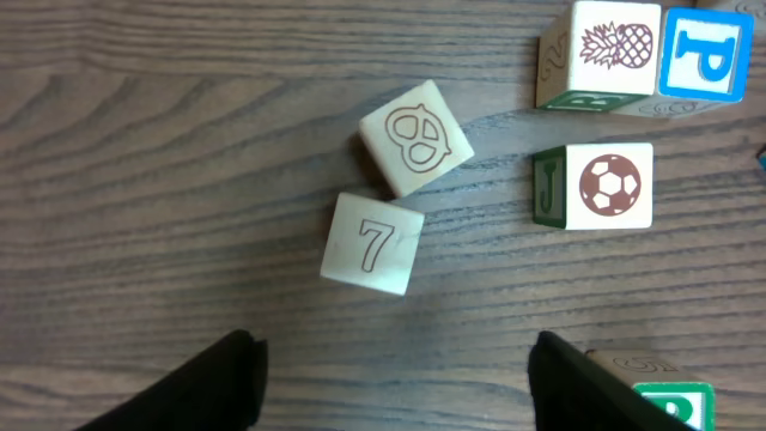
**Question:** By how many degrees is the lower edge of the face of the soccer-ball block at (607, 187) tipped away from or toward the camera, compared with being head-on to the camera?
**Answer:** 0 degrees.

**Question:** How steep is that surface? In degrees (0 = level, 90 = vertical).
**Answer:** 1 degree.

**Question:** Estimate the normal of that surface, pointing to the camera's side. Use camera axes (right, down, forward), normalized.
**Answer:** x=0.01, y=0.06, z=-1.00

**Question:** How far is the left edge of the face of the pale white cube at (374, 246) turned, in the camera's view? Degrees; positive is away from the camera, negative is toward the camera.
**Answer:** 1

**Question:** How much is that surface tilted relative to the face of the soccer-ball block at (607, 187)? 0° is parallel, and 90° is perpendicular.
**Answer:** 1 degree.

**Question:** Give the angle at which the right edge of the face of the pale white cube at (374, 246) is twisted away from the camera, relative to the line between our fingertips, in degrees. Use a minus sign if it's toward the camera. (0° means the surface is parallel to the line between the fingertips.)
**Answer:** 0

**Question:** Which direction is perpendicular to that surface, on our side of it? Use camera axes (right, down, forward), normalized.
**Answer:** x=0.01, y=0.05, z=-1.00

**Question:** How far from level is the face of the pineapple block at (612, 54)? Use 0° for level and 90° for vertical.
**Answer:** 2 degrees.

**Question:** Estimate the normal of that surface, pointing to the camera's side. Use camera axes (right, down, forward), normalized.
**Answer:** x=-0.01, y=0.06, z=-1.00

